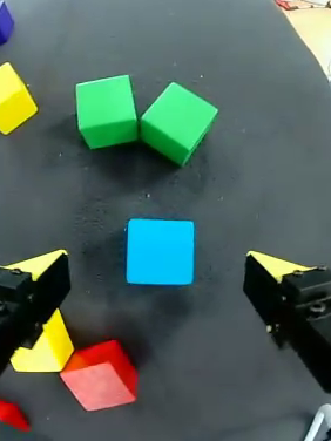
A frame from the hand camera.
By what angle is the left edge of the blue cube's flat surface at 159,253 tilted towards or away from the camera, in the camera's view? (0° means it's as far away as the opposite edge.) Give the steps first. Normal (right, down, forward): (0.08, -0.07, -0.99)
Result: Towards by 3 degrees
